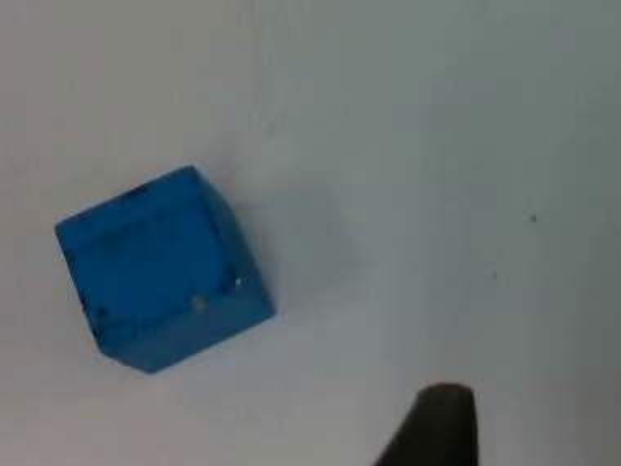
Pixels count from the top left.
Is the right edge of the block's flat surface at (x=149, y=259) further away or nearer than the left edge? nearer
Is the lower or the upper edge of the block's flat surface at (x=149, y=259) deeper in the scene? upper
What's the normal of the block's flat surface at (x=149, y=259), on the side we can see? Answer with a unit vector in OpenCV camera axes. (-0.18, -0.29, -0.94)
